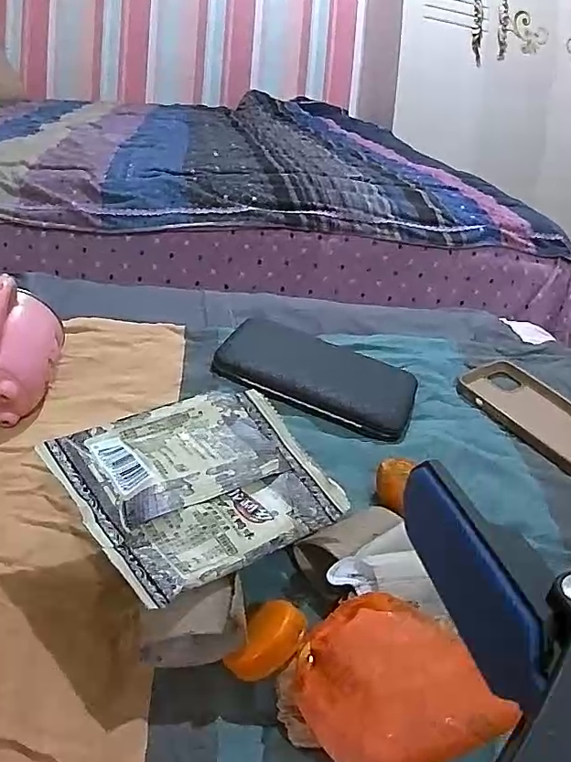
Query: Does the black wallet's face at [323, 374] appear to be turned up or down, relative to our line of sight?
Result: Up.
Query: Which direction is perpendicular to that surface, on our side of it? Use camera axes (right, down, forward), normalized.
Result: x=0.19, y=-0.75, z=-0.63
